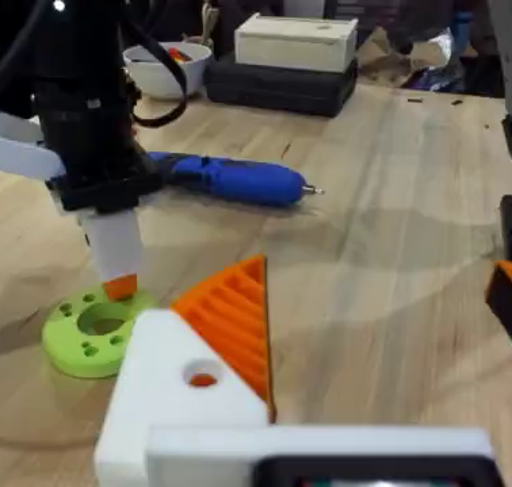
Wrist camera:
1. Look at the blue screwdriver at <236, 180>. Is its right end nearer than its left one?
Yes
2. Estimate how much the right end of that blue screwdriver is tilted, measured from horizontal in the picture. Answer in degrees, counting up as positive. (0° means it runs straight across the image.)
-11
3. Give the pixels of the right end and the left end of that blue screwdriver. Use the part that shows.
<322, 196> and <148, 163>
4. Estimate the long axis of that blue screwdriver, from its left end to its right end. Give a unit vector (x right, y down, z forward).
x=0.93, y=0.21, z=-0.31
